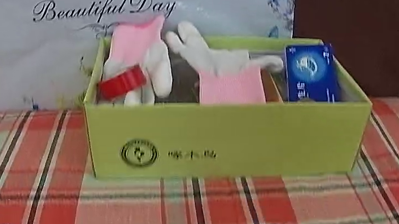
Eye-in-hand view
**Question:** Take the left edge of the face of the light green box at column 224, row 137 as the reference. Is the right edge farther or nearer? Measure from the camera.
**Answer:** farther

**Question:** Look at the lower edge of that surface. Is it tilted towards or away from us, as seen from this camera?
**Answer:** away

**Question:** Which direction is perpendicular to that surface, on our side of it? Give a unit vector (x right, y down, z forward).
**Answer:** (0.10, 0.56, -0.83)

